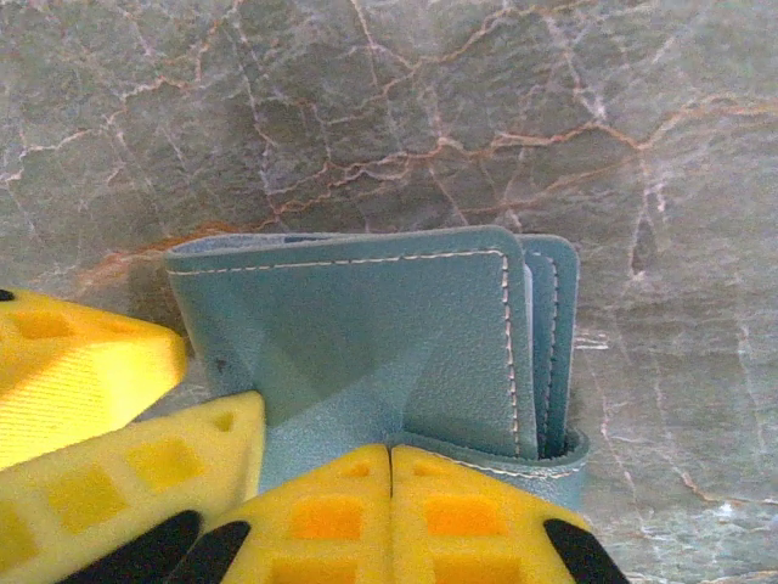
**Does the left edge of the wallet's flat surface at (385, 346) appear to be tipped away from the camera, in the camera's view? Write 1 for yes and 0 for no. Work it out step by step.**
Normal (right, down, forward): (-0.27, 0.40, -0.87)
Result: 1

